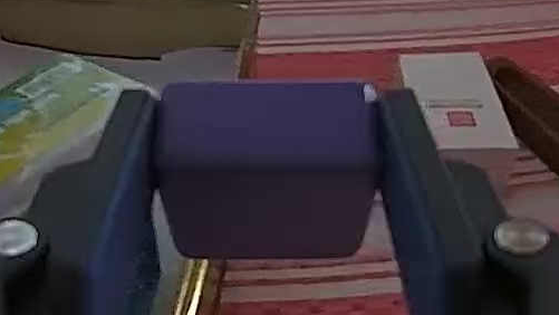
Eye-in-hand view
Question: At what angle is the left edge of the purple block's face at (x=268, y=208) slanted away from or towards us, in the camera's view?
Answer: 1 deg away.

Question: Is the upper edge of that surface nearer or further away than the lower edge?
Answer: Nearer.

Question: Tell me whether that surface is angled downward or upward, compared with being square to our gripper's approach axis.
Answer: Down.

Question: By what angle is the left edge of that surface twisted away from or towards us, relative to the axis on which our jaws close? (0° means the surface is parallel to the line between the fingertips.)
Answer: 1 deg away.

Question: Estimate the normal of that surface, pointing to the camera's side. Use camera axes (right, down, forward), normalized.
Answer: [0.01, 0.79, -0.61]

